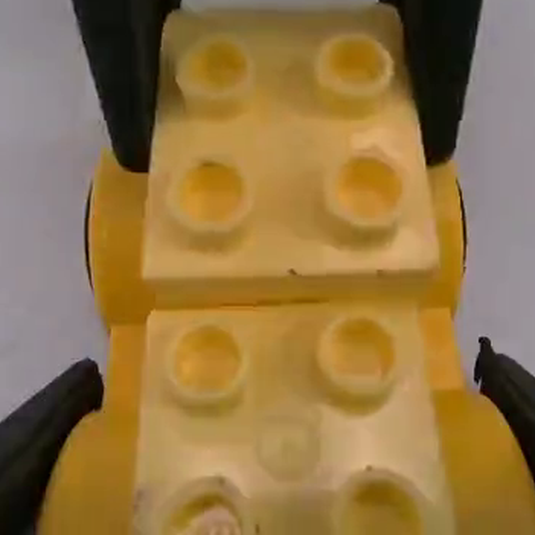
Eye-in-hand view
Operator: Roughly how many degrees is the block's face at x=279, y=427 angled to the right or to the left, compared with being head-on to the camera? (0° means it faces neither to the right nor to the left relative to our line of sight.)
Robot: 0°
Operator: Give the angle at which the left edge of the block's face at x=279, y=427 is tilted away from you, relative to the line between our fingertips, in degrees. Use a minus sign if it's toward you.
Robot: -1
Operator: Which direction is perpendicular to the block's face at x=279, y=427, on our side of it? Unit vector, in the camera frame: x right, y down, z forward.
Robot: x=-0.02, y=-0.36, z=-0.93
